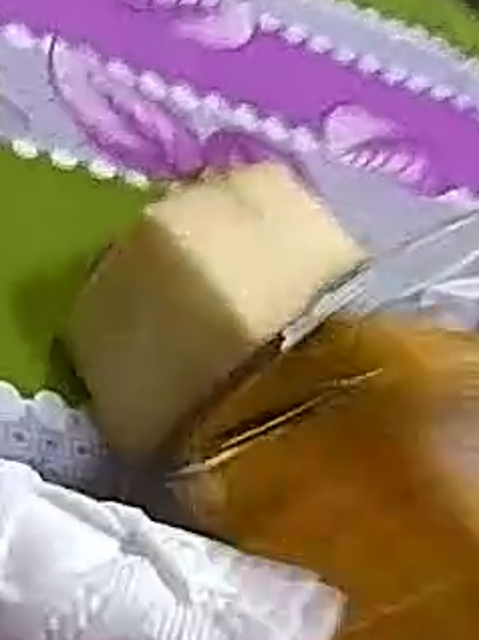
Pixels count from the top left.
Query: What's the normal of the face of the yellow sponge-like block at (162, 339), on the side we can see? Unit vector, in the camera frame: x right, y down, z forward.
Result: x=-0.57, y=0.17, z=-0.80
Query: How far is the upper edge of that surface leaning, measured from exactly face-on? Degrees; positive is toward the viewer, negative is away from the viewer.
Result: 14
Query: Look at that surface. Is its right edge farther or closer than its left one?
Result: Closer.
